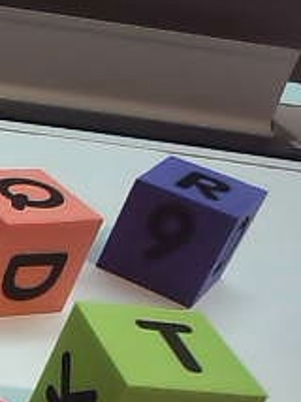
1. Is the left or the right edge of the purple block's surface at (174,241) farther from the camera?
the left edge
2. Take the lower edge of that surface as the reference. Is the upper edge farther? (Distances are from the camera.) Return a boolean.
false
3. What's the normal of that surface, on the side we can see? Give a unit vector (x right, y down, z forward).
[-0.30, 0.25, -0.92]
